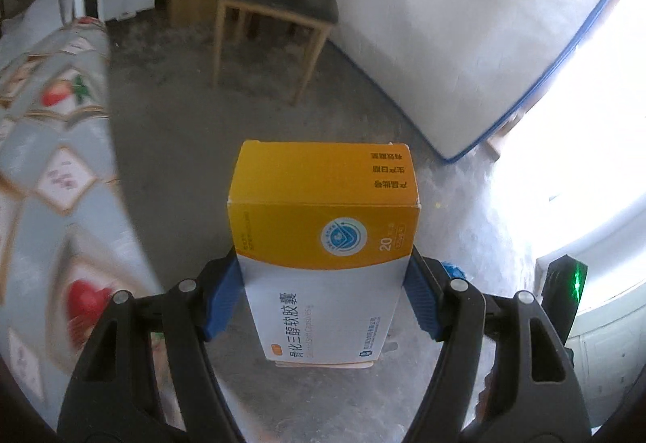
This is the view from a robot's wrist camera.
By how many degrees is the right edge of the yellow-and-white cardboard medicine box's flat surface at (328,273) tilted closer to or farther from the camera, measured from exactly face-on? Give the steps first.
Normal (right, down, forward): (-0.01, 0.48, -0.87)
Result: farther by 1°
